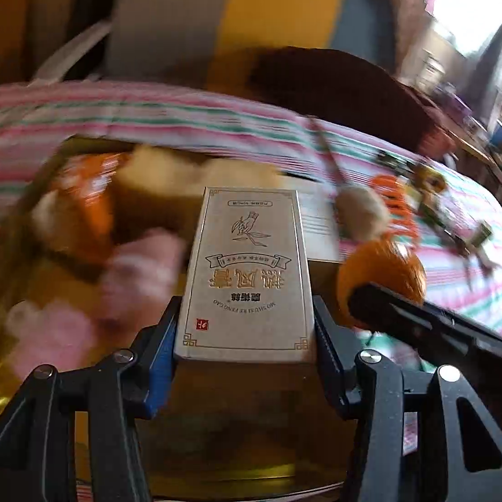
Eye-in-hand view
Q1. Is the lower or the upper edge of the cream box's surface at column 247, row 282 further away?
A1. The upper edge

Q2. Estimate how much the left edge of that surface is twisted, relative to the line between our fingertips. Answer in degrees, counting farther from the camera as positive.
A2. 1

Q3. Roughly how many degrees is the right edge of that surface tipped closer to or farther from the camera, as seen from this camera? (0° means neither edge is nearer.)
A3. 0°

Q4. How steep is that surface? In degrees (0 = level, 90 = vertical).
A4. 17°

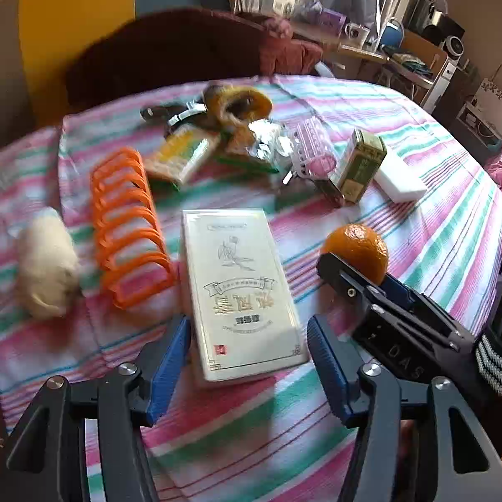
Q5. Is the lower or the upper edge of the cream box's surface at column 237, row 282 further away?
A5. The upper edge

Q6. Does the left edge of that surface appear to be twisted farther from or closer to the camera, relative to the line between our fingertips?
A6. Closer to the camera

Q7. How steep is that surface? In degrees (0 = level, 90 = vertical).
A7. 1°

